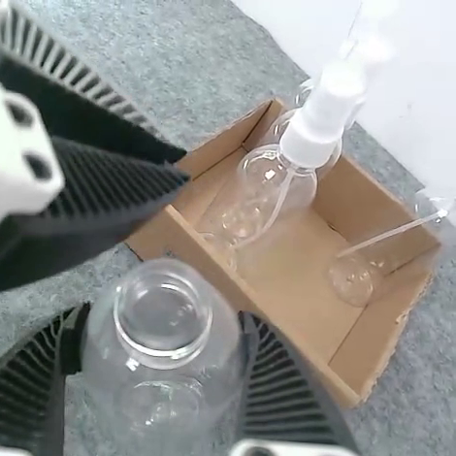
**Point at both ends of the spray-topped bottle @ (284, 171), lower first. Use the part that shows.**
(220, 258) and (358, 70)

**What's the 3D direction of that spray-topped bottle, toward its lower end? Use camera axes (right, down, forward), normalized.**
x=-0.33, y=0.50, z=0.80

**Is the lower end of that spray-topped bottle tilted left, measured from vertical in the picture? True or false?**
True.

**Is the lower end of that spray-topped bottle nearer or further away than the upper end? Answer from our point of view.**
Further away.

